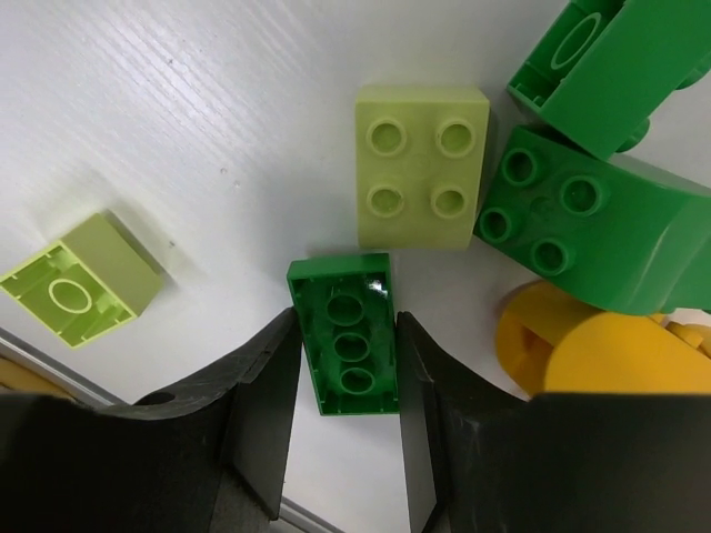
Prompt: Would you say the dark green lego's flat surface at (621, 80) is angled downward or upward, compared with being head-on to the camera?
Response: down

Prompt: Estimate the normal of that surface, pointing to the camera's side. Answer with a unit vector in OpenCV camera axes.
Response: x=-0.07, y=0.50, z=-0.86

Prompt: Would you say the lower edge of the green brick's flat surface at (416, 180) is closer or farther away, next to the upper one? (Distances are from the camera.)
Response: farther away

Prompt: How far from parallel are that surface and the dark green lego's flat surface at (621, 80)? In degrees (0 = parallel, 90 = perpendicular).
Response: 3°

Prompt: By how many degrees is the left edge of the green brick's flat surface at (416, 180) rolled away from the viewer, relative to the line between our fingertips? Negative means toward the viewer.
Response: 2

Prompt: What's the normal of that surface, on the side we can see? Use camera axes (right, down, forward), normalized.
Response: x=-0.06, y=0.55, z=-0.83

